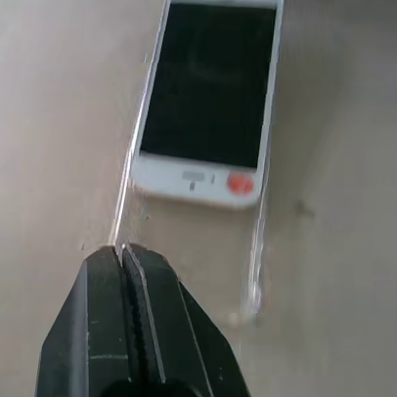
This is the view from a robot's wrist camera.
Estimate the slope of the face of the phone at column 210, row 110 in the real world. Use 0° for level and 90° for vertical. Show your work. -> Normal (right, down, forward): x=0.10, y=-0.42, z=-0.90
Up: x=0.20, y=-0.46, z=-0.86
Result: 7 degrees
